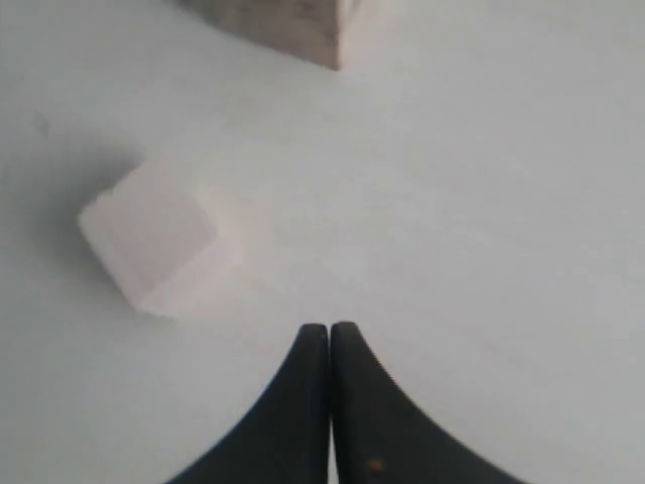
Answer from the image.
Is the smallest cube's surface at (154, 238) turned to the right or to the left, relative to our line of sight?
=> To the left.
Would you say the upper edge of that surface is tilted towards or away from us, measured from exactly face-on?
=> Away from us.
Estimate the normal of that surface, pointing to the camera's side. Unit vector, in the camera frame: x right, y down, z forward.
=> (-0.08, -0.18, -0.98)
